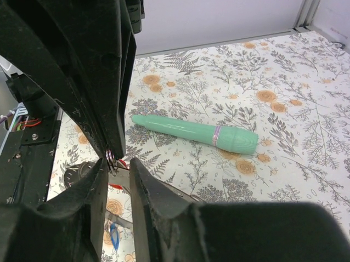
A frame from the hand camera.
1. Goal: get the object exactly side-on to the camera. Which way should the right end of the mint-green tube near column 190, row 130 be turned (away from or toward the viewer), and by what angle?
Turn it 14 degrees away from the viewer
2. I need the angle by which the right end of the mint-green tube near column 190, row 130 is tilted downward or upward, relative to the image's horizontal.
13 degrees downward
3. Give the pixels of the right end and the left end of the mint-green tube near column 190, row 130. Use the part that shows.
column 256, row 145 and column 131, row 117
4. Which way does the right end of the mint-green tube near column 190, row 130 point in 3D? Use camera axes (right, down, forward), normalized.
(0.93, 0.22, -0.28)
